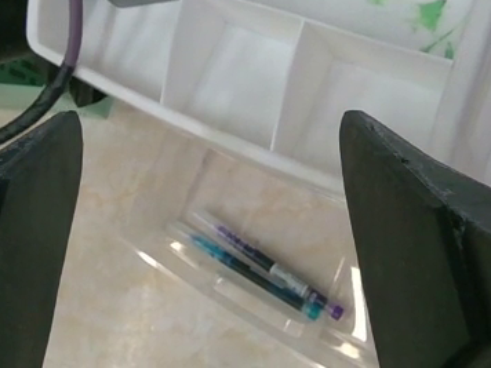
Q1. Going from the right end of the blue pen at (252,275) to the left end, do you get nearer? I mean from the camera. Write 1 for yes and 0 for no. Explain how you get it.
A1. Ends: left (190,236); right (318,316)
Axis, right to left (right, down, forward): x=-0.79, y=-0.40, z=0.47
Result: 0

